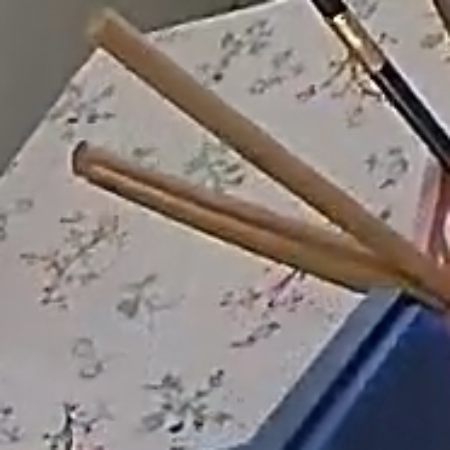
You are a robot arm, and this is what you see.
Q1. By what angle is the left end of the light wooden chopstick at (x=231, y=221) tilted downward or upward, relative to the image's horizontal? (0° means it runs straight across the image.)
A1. 21 degrees upward

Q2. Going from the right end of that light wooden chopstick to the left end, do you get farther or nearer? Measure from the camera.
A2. nearer

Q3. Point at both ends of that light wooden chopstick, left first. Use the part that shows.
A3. (x=71, y=158) and (x=393, y=279)

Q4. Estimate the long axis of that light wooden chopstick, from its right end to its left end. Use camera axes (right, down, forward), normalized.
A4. (-0.76, -0.25, -0.60)

